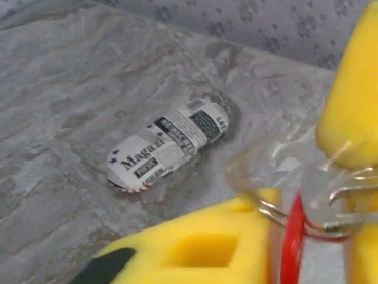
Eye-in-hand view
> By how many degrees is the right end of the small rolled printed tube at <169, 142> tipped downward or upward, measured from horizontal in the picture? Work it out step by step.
Ends: right <223, 107>; left <109, 181>
Result: up by 33°
